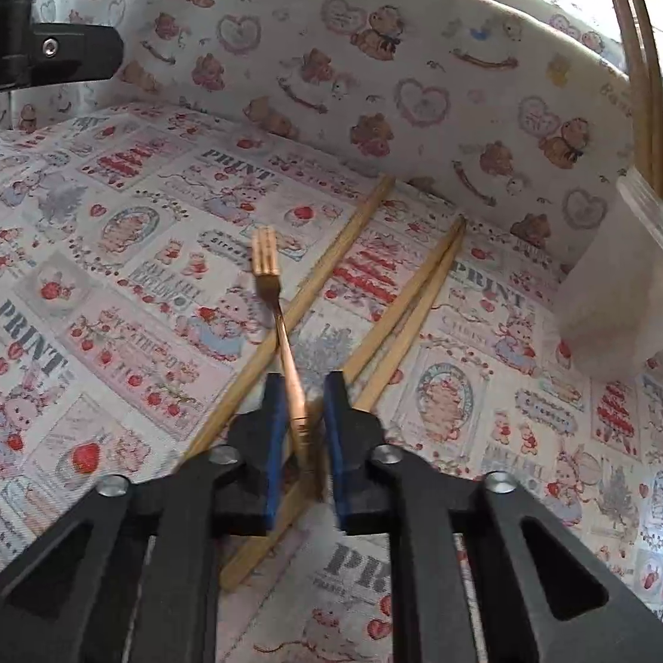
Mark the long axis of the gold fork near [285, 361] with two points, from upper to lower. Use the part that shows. [258, 227] and [315, 494]
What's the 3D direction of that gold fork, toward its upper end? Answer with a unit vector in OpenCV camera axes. (-0.25, -0.79, 0.56)
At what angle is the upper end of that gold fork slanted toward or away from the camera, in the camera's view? 37 degrees away.
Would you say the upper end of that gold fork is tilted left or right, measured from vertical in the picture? Left.
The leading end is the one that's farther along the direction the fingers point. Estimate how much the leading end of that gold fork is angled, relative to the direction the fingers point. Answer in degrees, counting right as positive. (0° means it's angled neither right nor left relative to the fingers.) -14
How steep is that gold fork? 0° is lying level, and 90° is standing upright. 5 degrees.
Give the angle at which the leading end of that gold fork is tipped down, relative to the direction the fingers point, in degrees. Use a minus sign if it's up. -32
